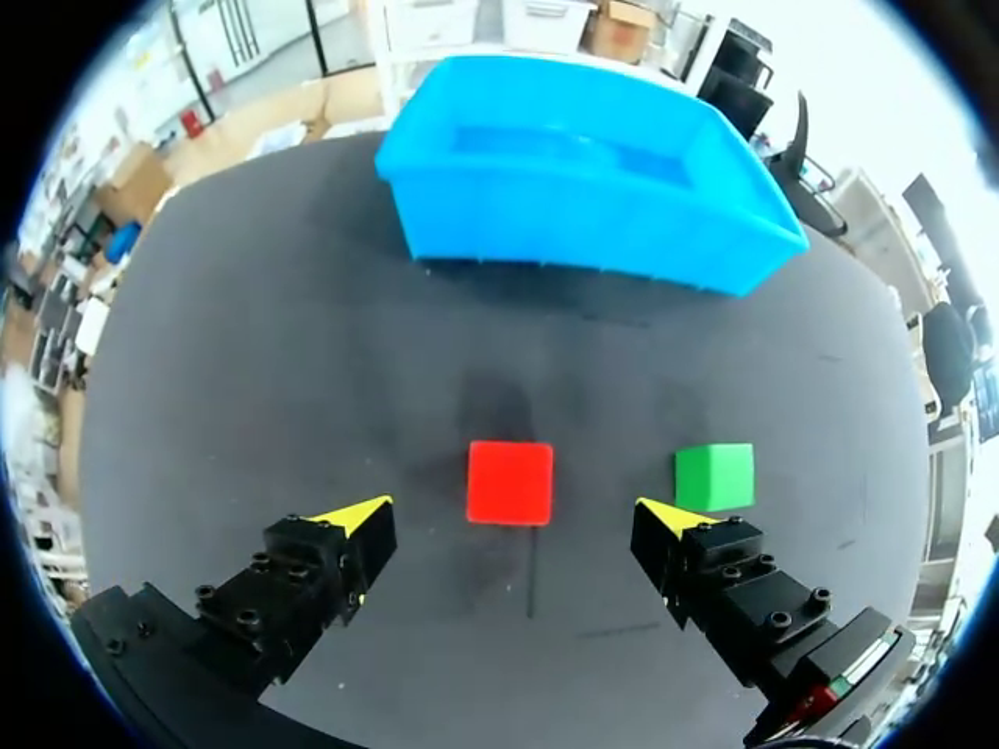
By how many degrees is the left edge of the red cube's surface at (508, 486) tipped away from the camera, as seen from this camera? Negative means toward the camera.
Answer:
-3
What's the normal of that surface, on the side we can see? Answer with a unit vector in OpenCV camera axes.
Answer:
[0.03, -0.29, -0.96]
